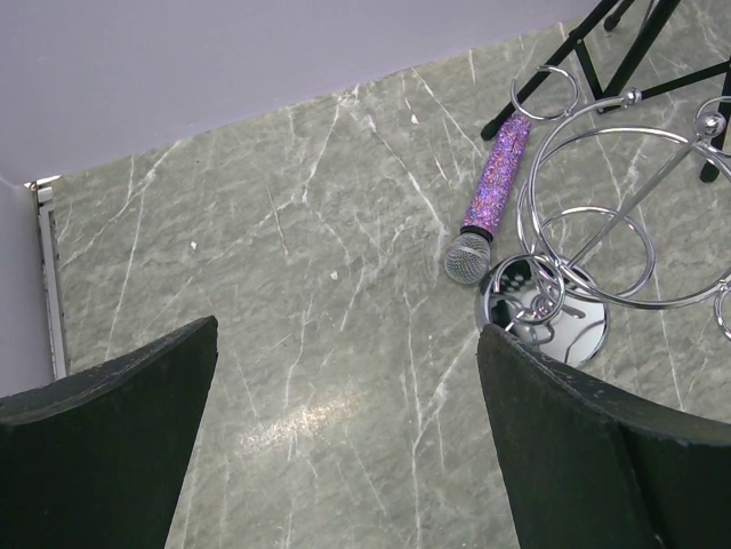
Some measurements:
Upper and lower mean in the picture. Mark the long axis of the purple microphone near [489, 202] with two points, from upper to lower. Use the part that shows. [521, 114] and [460, 283]
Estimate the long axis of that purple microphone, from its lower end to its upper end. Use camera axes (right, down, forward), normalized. x=0.39, y=-0.84, z=0.38
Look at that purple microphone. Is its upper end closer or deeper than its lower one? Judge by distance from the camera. deeper
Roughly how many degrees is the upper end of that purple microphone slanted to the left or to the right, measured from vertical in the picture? right by 20 degrees
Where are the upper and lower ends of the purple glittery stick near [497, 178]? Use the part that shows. [519, 114] and [477, 236]
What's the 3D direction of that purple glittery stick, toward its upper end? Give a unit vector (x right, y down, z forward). x=0.38, y=-0.85, z=0.36
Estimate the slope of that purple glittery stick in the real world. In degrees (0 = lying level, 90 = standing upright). 3 degrees
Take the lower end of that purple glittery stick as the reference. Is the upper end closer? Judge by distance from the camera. nope
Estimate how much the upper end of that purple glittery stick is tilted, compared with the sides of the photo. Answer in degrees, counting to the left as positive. -19
